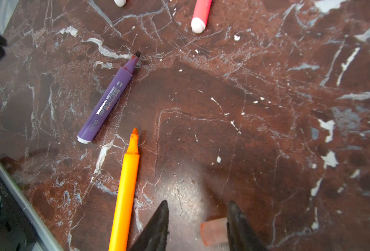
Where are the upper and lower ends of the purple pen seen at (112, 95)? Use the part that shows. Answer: (139, 51) and (82, 143)
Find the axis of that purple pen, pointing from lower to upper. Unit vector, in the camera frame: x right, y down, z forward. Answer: [0.57, -0.82, -0.08]
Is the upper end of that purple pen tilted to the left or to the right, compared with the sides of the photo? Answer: To the right
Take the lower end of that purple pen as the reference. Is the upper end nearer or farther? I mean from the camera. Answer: Nearer
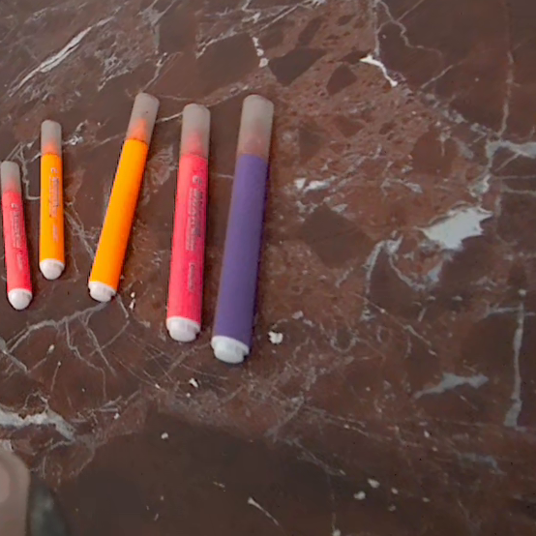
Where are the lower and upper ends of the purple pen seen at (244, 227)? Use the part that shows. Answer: (228, 362) and (261, 95)
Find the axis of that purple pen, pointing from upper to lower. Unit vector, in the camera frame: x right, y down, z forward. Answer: [-0.12, 0.87, -0.47]
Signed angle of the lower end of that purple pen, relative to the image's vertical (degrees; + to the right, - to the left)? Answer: -7
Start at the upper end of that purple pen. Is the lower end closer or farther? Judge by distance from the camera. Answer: Closer
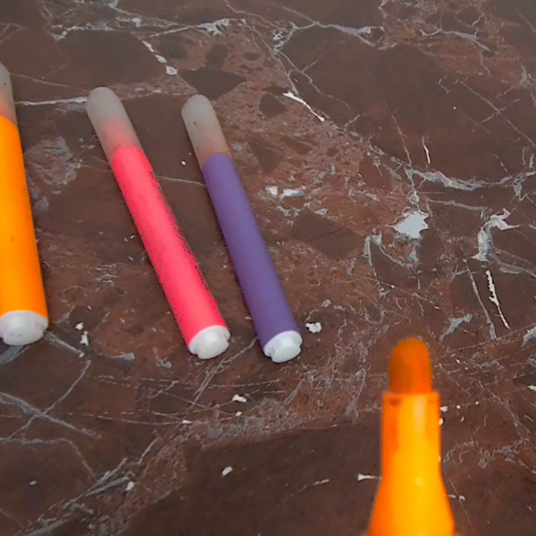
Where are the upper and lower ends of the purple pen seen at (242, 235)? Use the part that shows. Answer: (192, 96) and (287, 360)
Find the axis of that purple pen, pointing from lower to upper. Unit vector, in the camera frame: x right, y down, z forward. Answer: [-0.30, -0.79, 0.53]
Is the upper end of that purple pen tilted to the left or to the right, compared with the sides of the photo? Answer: To the left
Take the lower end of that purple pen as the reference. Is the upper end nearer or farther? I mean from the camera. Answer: Farther
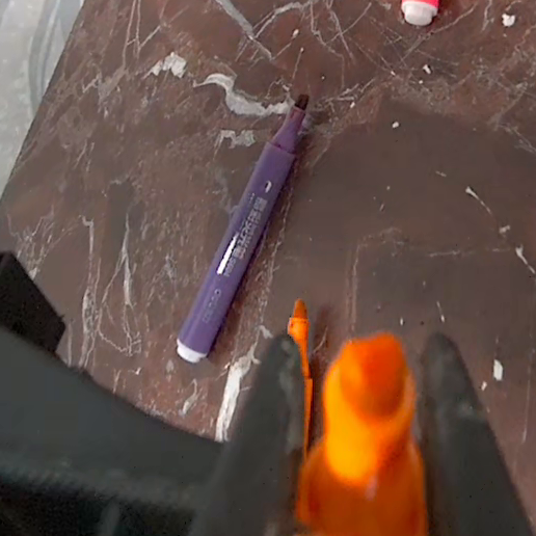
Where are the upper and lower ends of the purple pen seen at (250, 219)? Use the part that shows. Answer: (306, 95) and (186, 360)
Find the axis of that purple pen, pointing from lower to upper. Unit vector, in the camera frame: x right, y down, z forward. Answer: [0.42, -0.86, -0.29]
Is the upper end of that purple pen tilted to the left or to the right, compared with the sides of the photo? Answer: To the right
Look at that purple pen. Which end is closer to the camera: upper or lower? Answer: The upper end
